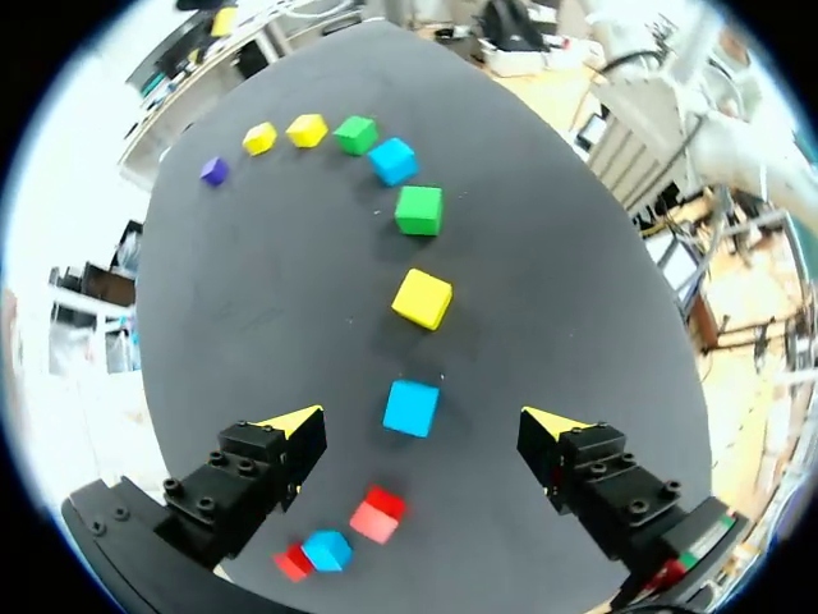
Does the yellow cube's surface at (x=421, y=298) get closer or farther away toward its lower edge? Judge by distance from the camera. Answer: closer
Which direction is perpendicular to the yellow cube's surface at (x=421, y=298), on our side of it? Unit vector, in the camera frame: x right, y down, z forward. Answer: (-0.16, -0.22, -0.96)
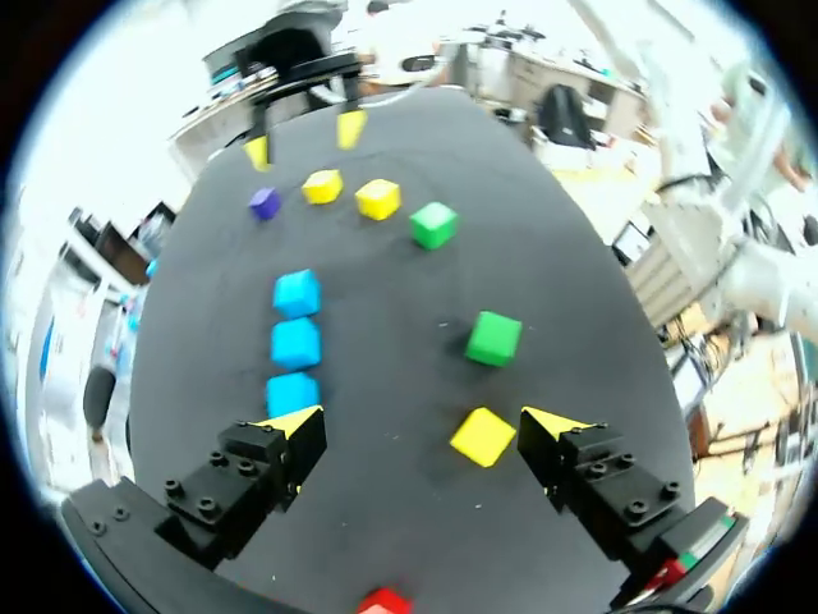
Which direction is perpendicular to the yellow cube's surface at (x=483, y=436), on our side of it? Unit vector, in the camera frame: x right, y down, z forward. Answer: (-0.08, -0.47, -0.88)
